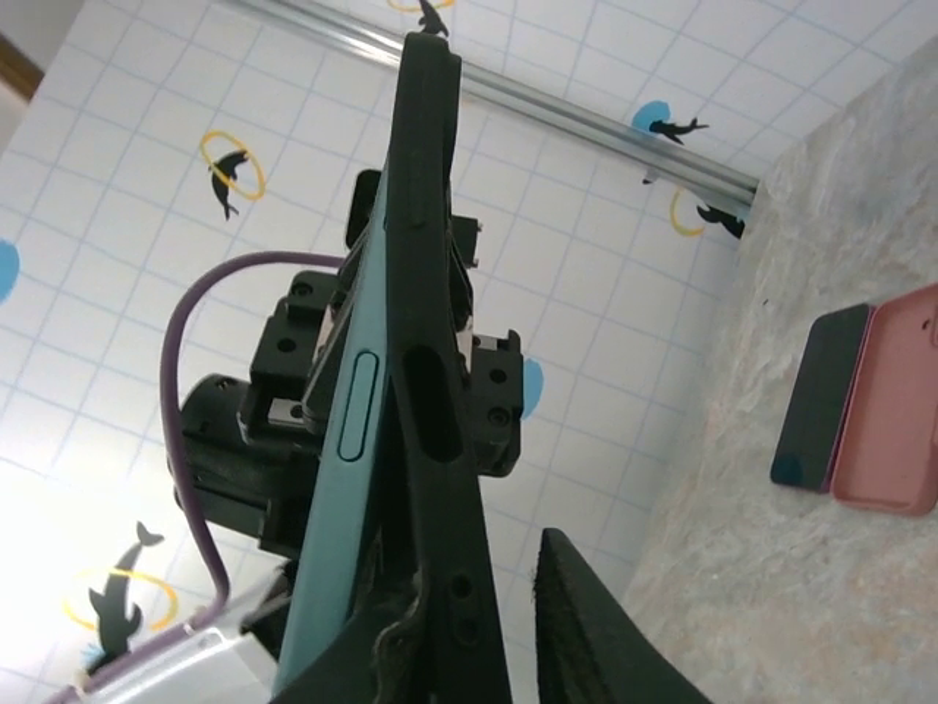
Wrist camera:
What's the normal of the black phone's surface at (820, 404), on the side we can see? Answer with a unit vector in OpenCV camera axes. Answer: [-0.94, -0.35, 0.00]
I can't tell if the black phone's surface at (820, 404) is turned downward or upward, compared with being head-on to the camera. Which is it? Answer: Up
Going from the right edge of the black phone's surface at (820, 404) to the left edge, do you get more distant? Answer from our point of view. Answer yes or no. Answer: Yes
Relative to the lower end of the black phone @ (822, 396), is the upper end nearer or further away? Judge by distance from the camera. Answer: Further away
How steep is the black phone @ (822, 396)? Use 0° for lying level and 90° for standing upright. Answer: 1 degree
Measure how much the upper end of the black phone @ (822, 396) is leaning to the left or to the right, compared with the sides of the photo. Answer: 17 degrees right
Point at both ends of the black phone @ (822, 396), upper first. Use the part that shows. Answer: (850, 301) and (794, 489)
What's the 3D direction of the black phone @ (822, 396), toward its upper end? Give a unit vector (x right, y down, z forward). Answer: [0.35, -0.93, 0.10]
